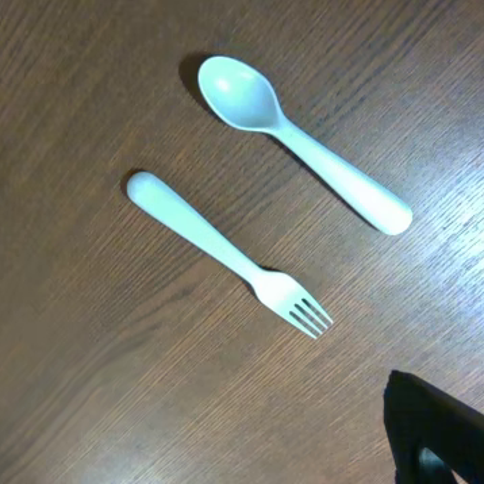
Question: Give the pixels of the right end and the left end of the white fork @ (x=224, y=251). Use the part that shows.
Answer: (x=326, y=329) and (x=129, y=178)

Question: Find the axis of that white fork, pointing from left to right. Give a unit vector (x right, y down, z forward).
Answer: (0.76, 0.60, 0.26)

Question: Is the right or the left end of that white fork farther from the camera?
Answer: The right end

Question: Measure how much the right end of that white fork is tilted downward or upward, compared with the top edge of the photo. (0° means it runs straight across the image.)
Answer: Downward by 37°

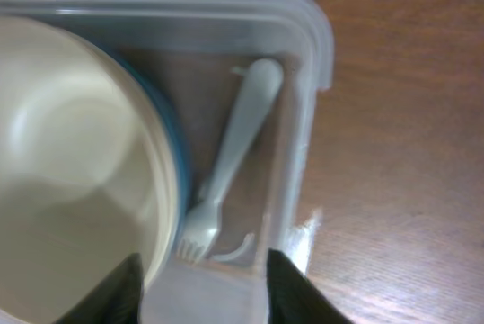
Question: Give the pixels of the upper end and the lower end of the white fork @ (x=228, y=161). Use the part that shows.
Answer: (x=270, y=59) and (x=188, y=261)

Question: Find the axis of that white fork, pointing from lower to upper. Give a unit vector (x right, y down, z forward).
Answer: (0.37, -0.88, -0.28)

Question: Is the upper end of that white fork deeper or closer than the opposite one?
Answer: Closer

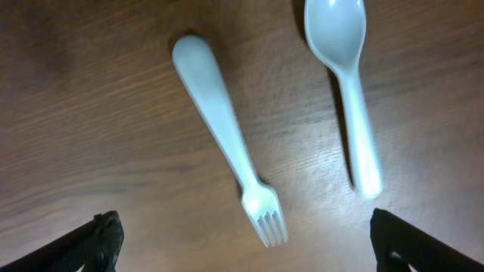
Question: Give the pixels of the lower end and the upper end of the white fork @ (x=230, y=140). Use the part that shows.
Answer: (x=279, y=244) and (x=182, y=37)

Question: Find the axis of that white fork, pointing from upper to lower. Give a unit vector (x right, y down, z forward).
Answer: (0.36, 0.82, 0.44)

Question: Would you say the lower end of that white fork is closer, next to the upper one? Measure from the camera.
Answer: Nope

